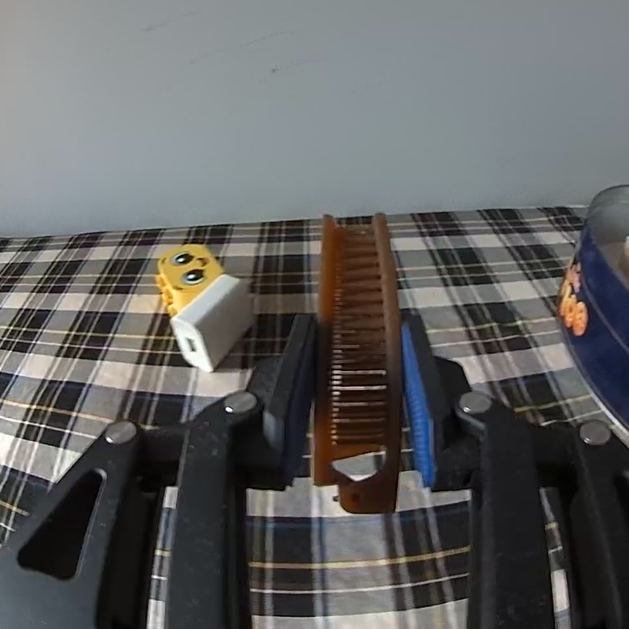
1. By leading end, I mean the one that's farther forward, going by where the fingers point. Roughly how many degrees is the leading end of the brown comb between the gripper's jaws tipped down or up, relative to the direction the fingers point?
39° up
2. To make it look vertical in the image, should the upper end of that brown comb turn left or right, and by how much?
turn it 1° right
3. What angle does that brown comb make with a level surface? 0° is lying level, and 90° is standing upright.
25°
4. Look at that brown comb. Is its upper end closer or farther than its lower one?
farther
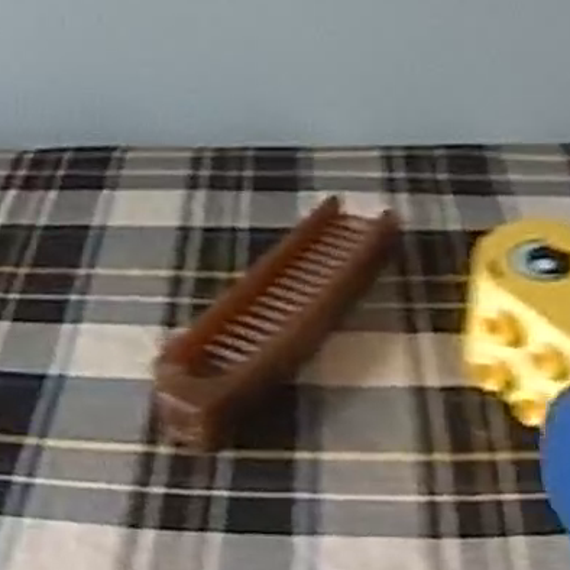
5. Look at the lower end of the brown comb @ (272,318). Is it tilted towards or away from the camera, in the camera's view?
towards the camera
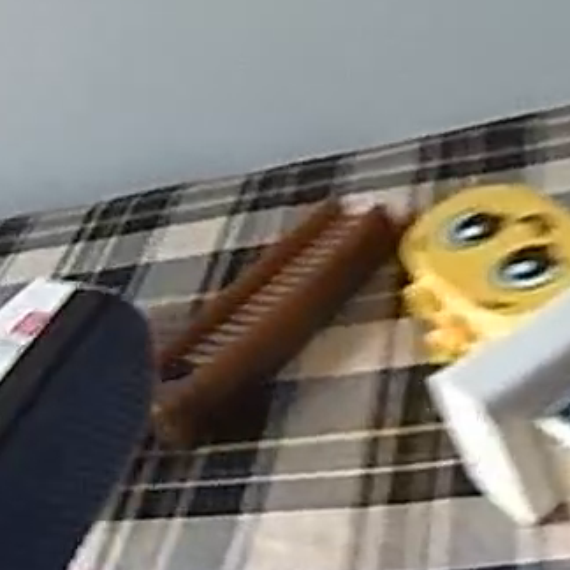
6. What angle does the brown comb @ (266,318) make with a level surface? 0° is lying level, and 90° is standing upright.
0°
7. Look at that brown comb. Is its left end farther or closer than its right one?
closer
